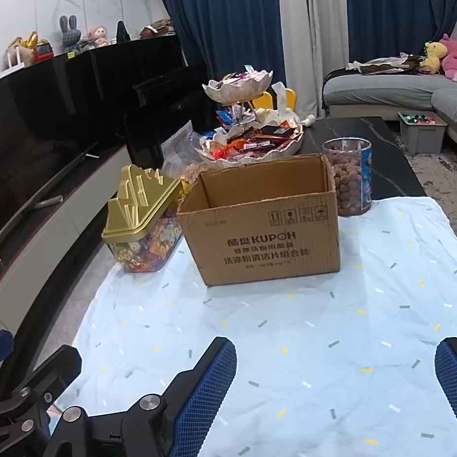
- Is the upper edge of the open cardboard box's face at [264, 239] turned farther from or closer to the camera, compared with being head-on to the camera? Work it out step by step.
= Normal (right, down, forward): x=-0.16, y=0.59, z=-0.79
Result: closer
